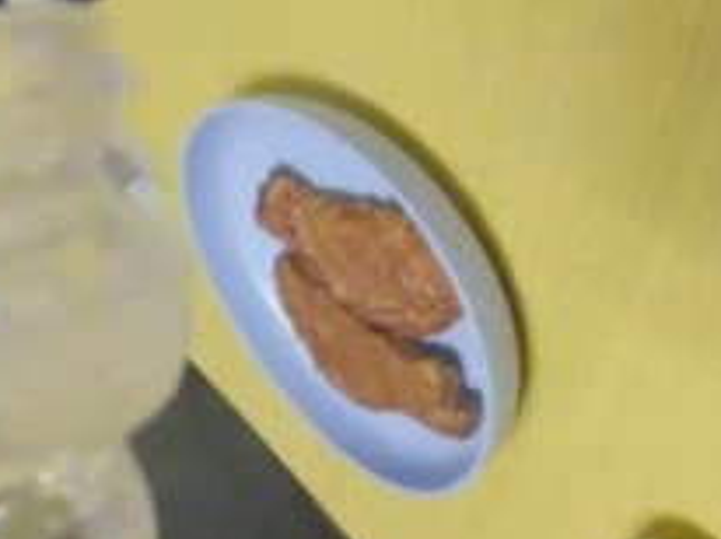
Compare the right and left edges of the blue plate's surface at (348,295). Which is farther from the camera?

left

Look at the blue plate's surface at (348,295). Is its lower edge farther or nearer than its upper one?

farther

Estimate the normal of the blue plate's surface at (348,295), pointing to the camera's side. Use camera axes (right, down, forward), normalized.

(-0.76, 0.36, -0.54)

